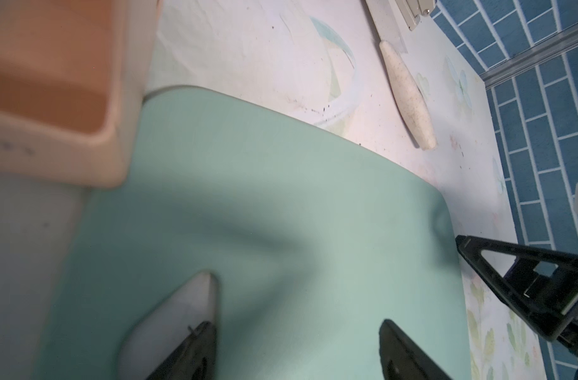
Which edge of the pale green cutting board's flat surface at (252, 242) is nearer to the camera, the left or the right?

left

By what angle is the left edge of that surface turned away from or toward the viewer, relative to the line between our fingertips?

toward by 34 degrees

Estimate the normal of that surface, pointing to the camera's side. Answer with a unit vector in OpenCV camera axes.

[0.52, -0.21, -0.83]

